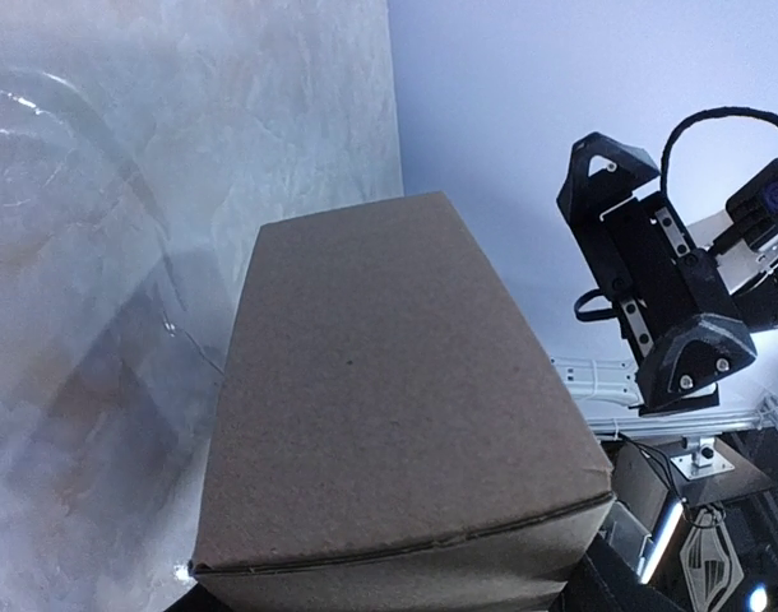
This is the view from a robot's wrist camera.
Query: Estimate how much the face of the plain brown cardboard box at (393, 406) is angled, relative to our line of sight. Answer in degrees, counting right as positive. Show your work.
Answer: Normal (right, down, forward): (-0.12, -0.80, -0.59)
Result: -9
